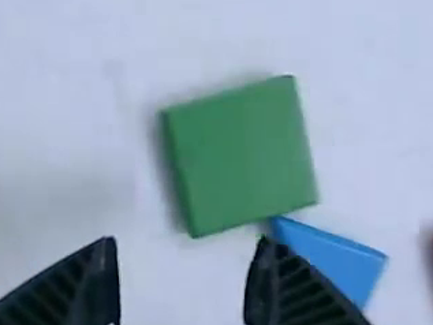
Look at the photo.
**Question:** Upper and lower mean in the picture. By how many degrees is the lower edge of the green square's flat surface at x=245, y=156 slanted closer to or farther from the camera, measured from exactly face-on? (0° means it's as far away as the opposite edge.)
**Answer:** farther by 4 deg

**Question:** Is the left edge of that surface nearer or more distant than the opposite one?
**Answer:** nearer

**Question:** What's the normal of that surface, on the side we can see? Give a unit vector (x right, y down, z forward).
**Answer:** (0.20, 0.09, -0.98)

